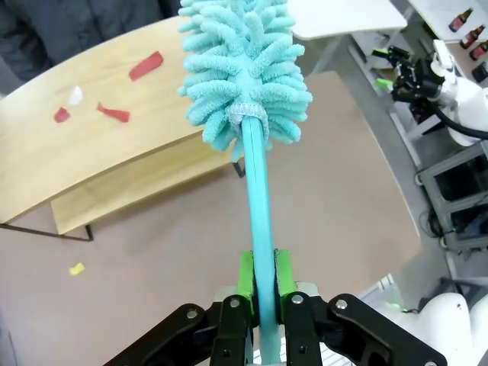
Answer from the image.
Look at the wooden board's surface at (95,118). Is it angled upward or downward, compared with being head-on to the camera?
upward

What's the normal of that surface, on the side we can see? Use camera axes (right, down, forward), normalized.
[0.12, -0.23, -0.96]

